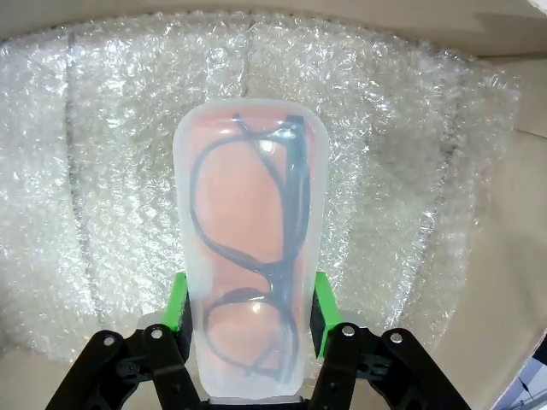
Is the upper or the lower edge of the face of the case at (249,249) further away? lower
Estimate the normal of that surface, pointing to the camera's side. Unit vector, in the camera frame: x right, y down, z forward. [0.08, 0.21, -0.97]
